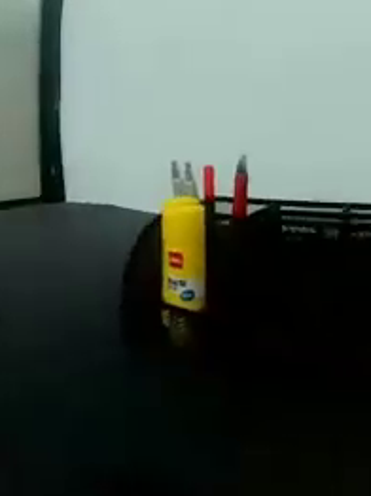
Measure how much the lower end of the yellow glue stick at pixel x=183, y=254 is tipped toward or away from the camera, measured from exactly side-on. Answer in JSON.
{"direction": "away", "degrees": 18}

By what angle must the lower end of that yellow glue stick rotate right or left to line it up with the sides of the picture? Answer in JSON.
{"turn": "left", "degrees": 2}

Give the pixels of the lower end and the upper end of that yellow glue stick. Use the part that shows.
x=186, y=312 and x=181, y=197

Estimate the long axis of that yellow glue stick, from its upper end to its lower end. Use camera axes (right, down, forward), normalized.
(0.04, 0.96, 0.28)

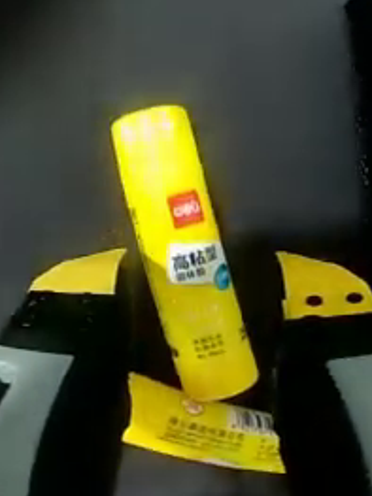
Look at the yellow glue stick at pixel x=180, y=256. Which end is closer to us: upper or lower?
upper

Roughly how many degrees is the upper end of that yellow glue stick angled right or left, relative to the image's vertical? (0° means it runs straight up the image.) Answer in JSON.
{"direction": "left", "degrees": 16}

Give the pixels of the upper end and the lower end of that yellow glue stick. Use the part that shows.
x=141, y=110 and x=226, y=397

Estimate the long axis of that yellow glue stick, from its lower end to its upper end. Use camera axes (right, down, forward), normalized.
(-0.26, -0.96, -0.14)

